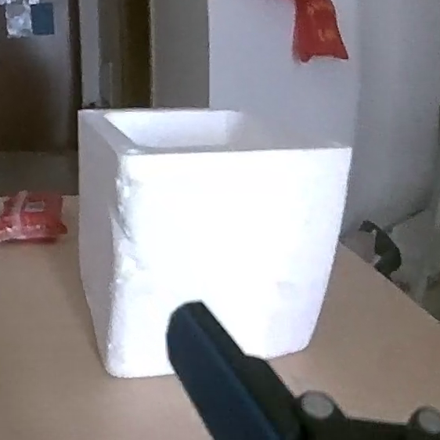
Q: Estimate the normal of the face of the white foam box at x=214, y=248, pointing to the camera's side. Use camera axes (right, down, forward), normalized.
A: x=0.39, y=0.36, z=-0.85
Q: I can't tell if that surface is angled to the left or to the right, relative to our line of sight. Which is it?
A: Right
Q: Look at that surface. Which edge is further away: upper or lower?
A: Lower
